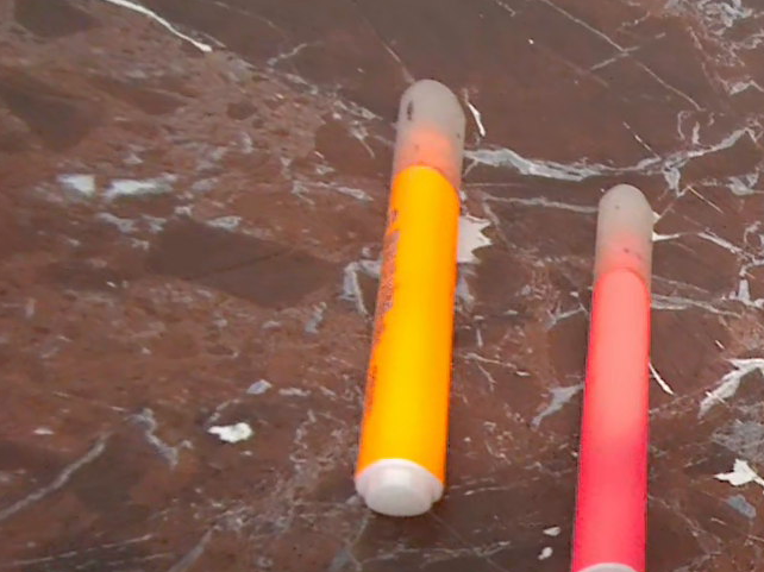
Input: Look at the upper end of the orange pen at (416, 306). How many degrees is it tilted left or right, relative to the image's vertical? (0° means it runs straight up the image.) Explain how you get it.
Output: Ends: upper (433, 81); lower (400, 516)
Result: right by 4 degrees
